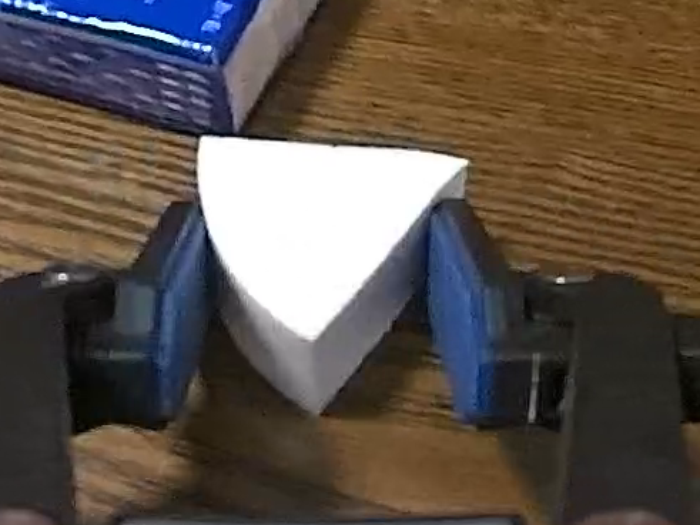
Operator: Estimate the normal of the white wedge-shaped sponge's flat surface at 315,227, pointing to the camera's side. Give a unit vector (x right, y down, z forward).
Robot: [0.07, -0.66, -0.75]
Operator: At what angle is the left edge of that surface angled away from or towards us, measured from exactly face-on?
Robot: 4 degrees towards
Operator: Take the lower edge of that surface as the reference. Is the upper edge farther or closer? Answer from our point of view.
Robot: farther
